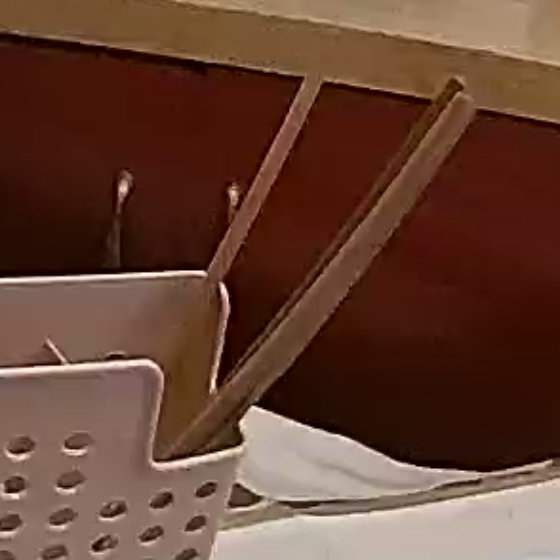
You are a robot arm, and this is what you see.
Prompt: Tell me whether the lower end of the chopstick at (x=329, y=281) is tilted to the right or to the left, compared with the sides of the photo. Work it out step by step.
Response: Ends: lower (x=177, y=464); upper (x=469, y=89)
Result: to the left

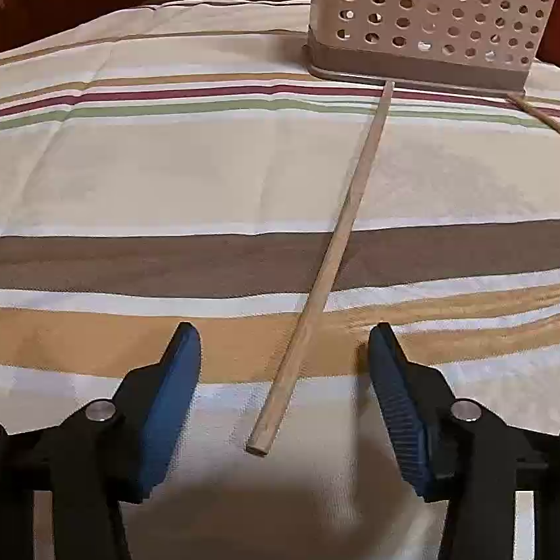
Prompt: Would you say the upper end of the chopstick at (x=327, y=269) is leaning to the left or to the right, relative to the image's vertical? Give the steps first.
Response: Ends: upper (x=391, y=80); lower (x=256, y=455)
Result: to the right

